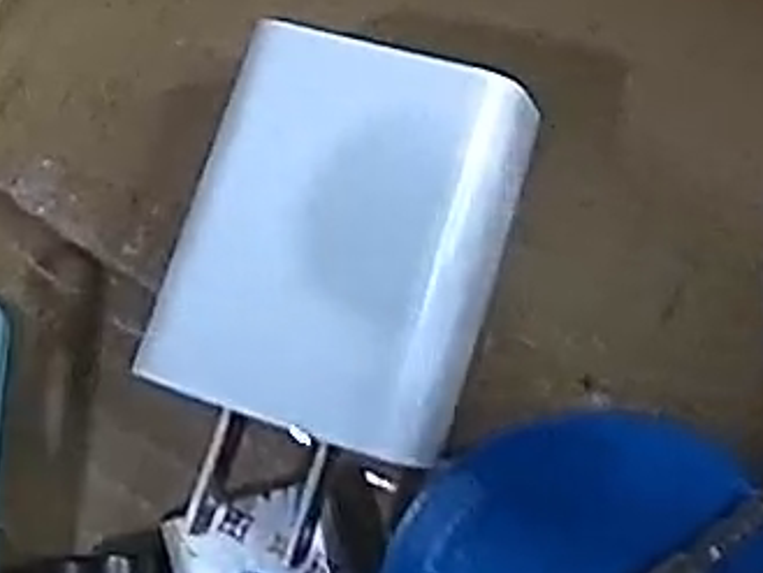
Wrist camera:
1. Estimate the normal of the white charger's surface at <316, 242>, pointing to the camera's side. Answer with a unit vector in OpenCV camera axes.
(-0.26, -0.13, -0.96)
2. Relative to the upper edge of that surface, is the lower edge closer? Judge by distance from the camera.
yes
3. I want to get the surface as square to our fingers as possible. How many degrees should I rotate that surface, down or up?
turn it 41 degrees down
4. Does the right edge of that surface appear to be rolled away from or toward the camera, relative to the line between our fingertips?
toward
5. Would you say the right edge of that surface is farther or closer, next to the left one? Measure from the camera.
closer
